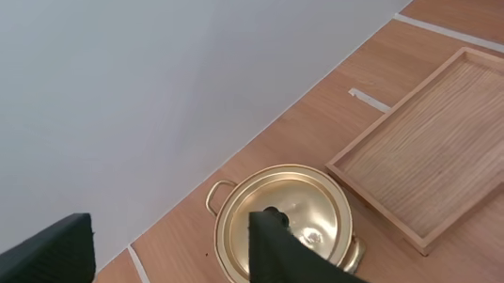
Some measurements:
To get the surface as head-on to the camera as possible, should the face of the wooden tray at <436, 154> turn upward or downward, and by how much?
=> Turn it 32° down
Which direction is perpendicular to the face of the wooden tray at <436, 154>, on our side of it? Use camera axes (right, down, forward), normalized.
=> [-0.39, -0.56, -0.73]
